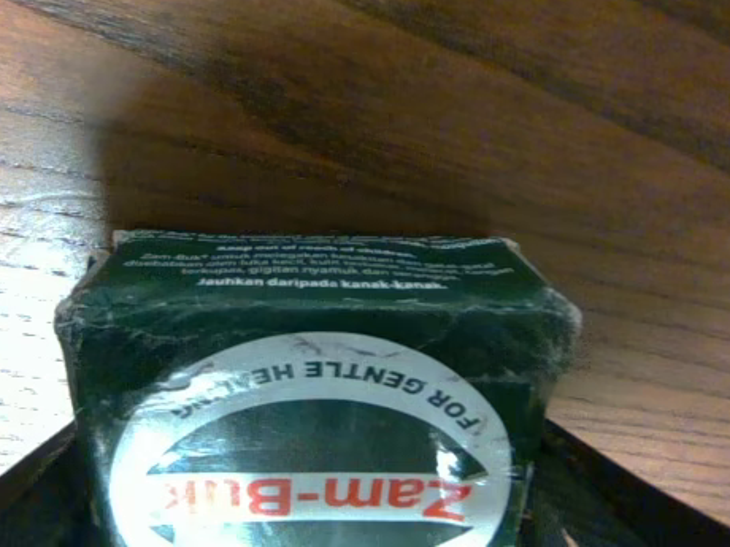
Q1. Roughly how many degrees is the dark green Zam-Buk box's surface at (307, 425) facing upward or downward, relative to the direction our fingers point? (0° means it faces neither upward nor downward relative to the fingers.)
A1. up by 4°

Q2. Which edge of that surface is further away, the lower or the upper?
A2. lower

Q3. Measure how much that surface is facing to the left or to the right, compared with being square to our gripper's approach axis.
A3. right by 1°

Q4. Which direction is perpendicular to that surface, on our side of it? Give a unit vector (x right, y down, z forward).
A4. [0.16, 0.37, -0.91]

